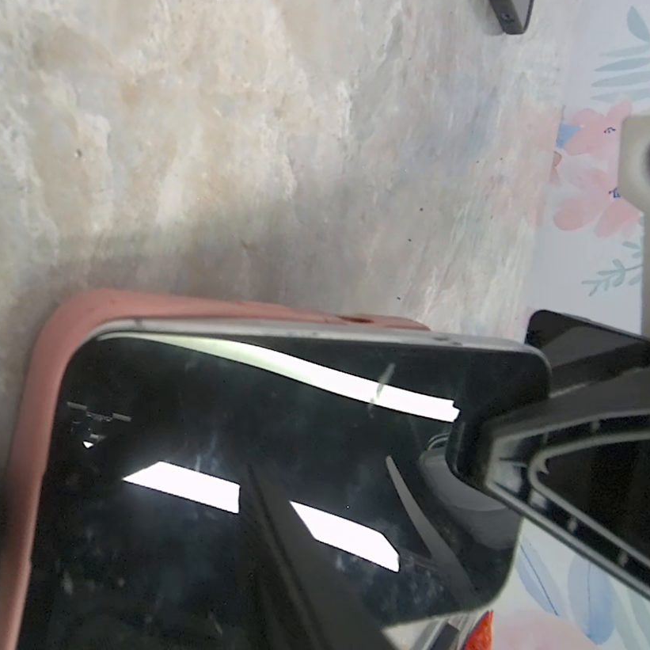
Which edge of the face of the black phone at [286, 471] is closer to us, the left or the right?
left

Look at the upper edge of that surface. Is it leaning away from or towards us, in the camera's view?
towards

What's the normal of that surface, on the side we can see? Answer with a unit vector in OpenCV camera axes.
(0.70, 0.26, -0.67)

